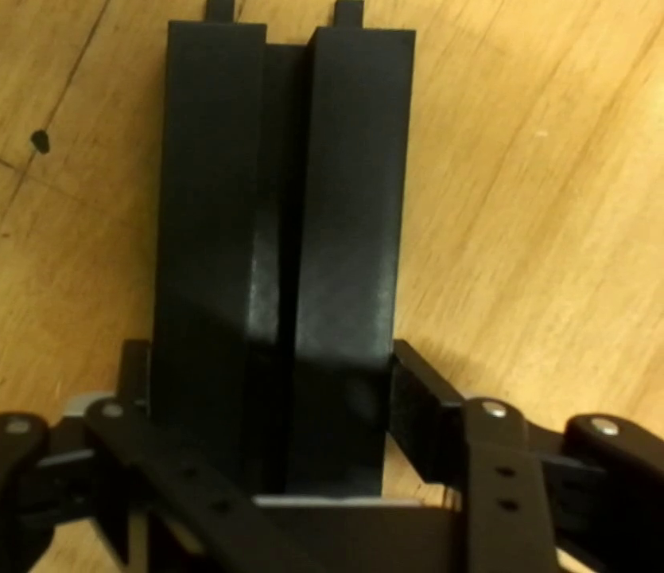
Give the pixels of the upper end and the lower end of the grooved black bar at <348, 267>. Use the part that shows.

<365, 25> and <332, 498>

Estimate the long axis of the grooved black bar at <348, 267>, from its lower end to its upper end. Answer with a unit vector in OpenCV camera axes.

(0.06, -1.00, -0.06)

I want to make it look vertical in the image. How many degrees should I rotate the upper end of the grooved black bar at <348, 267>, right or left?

Turn it 4 degrees left.

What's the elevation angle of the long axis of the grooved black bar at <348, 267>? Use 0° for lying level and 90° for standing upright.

2 degrees.

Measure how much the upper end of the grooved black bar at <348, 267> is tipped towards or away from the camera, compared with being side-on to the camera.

2 degrees towards the camera.

